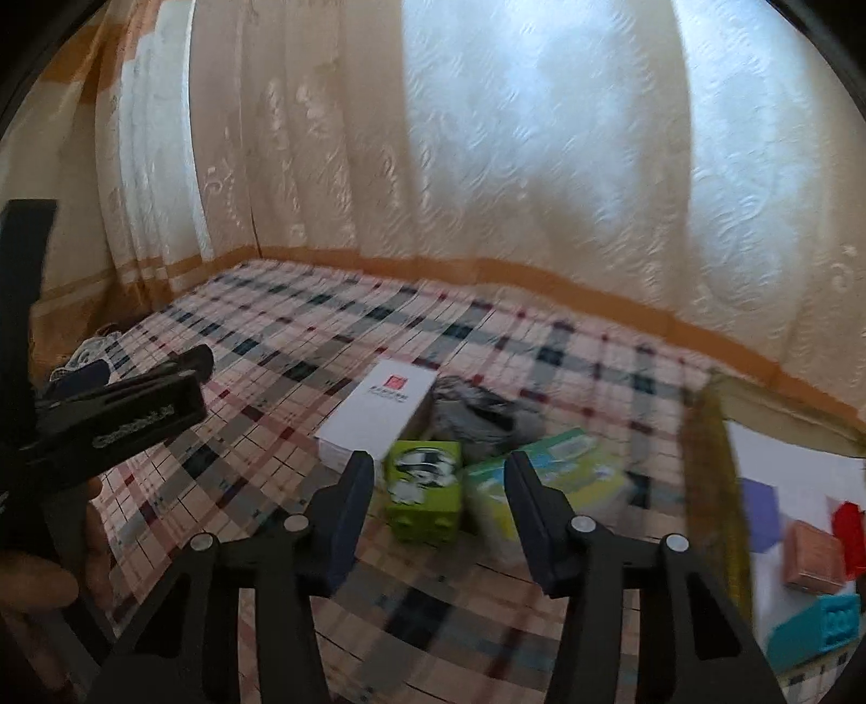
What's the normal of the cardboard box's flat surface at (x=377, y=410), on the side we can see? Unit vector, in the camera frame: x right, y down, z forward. (0.01, -0.81, -0.58)
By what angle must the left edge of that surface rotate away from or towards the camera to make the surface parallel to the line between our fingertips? Turn it away from the camera by 1 degree.
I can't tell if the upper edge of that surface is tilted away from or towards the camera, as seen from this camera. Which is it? Away.
